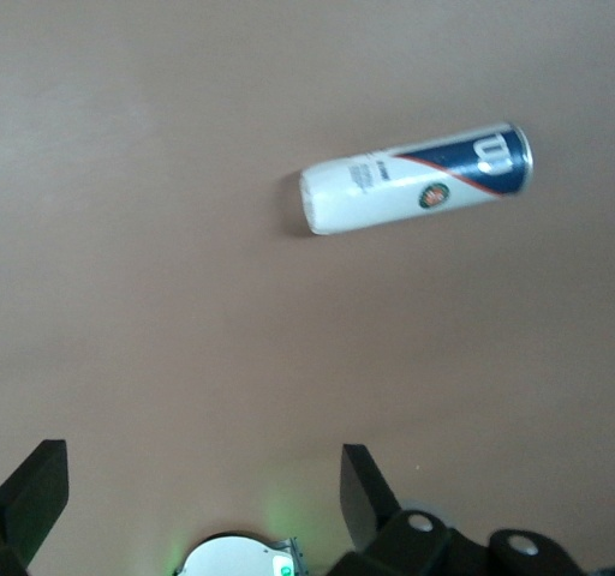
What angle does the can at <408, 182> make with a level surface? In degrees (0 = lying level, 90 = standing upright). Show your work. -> Ends: right <531, 153>; left <303, 207>
Axis, left to right (right, down, forward): x=0.97, y=-0.22, z=0.08
Up: x=0.17, y=0.33, z=-0.93
Result: 1 deg
